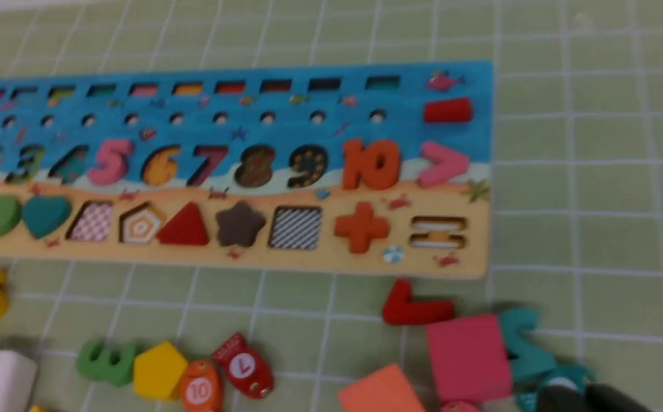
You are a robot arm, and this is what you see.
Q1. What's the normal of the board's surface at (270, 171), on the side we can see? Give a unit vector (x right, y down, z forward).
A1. x=-0.19, y=-0.59, z=-0.79

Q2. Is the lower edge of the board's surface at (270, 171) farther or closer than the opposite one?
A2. Closer.

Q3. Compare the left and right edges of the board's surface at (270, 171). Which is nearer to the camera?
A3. The right edge.

